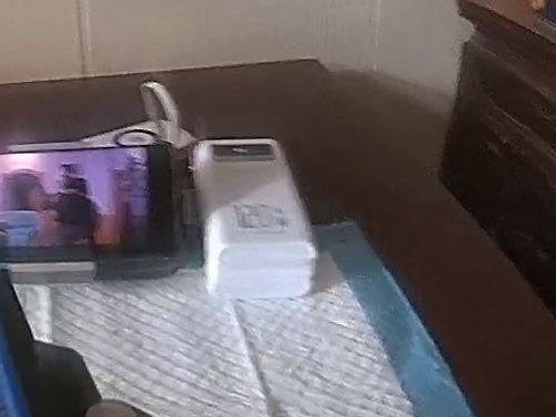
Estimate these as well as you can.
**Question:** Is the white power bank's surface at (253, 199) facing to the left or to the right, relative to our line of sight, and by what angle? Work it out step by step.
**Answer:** Normal (right, down, forward): x=0.08, y=-0.86, z=-0.50
Result: right by 7°

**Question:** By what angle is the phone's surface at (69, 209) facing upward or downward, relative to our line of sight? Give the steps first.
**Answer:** Normal (right, down, forward): x=0.23, y=-0.06, z=-0.97
Result: up by 3°

